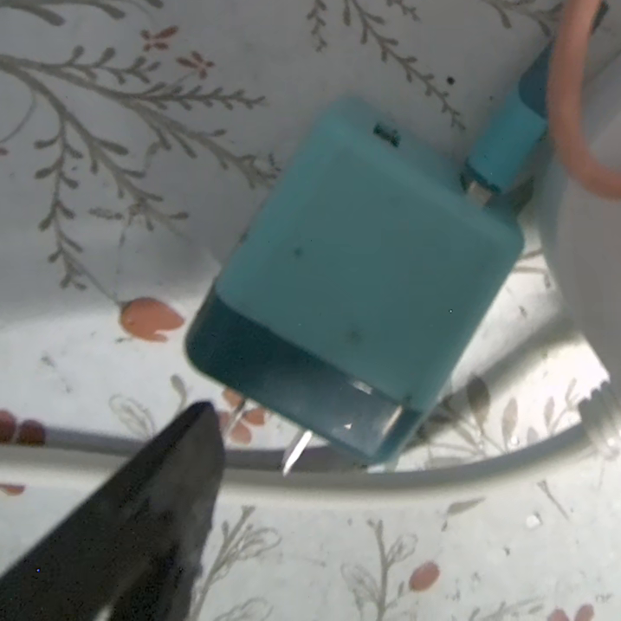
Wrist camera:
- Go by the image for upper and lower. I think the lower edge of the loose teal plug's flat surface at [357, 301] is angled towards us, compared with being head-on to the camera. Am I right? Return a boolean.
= False
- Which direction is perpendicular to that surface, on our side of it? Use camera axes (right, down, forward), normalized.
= (-0.17, 0.46, -0.87)
